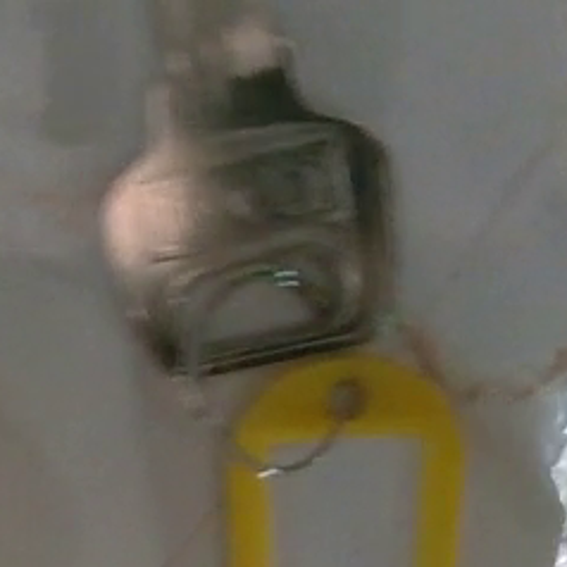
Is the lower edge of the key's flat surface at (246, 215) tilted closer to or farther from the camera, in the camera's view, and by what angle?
3° farther from the camera.

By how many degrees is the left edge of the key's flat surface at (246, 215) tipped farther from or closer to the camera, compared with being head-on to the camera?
0°.

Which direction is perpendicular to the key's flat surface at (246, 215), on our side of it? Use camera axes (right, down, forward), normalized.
[0.04, 0.12, -0.99]

